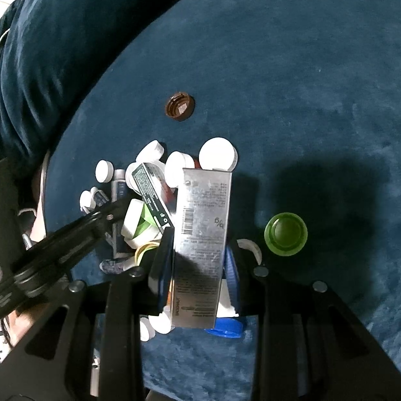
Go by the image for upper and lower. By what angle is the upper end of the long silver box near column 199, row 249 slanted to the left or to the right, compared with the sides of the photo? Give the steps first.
Ends: upper column 205, row 169; lower column 192, row 328
Result: 5 degrees to the right
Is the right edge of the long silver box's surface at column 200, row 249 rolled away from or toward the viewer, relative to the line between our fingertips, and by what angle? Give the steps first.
Normal (right, down, forward): (-0.03, 0.00, -1.00)
Line between the fingertips: (1.00, 0.00, 0.02)
Result: 3 degrees toward the viewer
